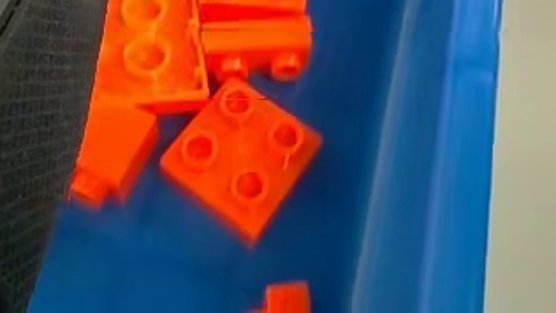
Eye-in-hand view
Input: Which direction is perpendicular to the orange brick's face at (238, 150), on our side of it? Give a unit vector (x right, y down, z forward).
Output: x=0.03, y=-0.37, z=-0.93
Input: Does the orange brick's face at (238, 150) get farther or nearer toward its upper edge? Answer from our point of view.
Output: Farther.
